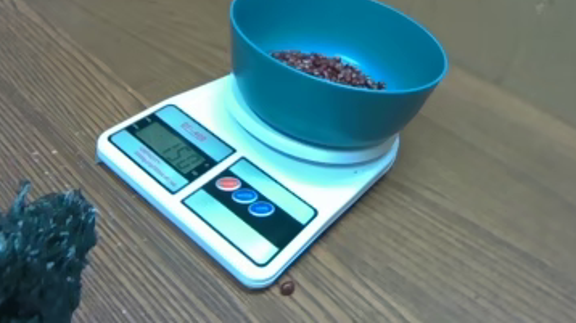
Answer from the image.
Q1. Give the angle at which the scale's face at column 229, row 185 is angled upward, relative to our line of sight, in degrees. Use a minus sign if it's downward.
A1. 42

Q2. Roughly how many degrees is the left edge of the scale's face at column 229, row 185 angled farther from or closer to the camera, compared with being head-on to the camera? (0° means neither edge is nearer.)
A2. 7 degrees closer

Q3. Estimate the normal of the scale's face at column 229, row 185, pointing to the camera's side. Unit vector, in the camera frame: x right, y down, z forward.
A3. (0.16, -0.70, -0.70)

